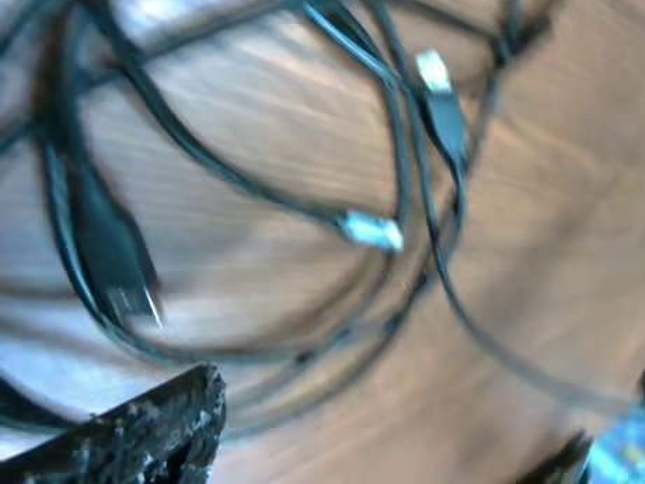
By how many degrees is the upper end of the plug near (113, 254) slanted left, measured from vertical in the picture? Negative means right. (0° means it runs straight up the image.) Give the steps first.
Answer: Ends: upper (82, 171); lower (142, 332)
Result: 20
